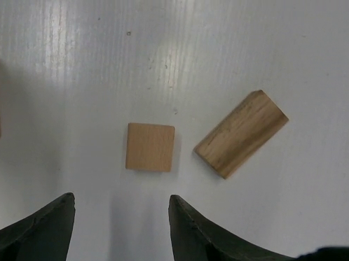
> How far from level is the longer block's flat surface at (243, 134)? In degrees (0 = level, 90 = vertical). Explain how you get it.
Normal (right, down, forward): [0.14, 0.05, -0.99]
Up: [0.13, 0.05, -0.99]
Result: 0 deg
